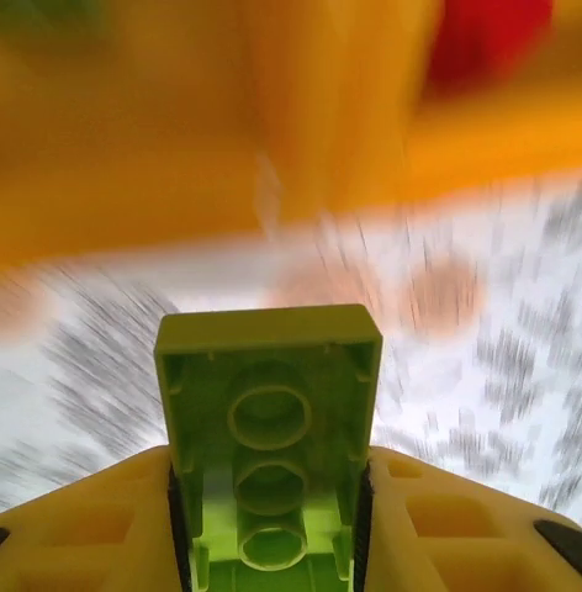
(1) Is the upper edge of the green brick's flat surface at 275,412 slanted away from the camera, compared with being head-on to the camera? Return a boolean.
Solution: false
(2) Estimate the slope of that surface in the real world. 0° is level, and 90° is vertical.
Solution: 13 deg
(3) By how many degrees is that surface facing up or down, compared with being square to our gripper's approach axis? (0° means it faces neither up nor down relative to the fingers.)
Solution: 0 deg
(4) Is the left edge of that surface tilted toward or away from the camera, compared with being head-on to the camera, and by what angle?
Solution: toward by 4 deg
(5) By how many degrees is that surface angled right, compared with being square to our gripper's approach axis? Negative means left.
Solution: 2
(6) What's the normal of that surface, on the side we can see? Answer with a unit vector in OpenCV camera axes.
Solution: (0.09, 0.44, -0.90)
